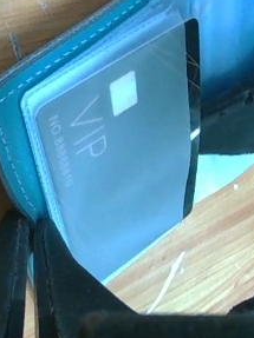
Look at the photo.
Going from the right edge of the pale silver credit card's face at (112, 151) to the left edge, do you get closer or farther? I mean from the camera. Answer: closer
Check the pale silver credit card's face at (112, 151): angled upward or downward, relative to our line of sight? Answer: downward
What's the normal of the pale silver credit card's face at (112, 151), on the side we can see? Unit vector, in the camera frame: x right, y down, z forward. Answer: (0.68, 0.44, -0.59)
